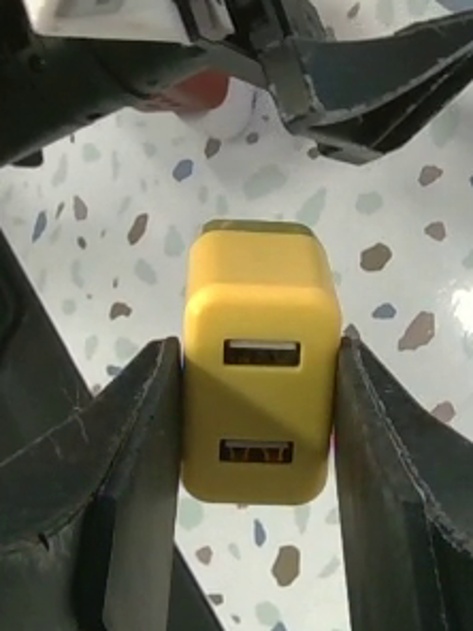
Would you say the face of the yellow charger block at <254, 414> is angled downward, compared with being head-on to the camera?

Yes

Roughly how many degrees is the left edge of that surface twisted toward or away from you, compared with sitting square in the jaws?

Toward by 2°

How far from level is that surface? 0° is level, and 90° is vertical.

51°

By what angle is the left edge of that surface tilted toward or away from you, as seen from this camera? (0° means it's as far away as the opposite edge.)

Toward by 2°

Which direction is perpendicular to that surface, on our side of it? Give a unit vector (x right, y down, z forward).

x=0.00, y=0.35, z=-0.94

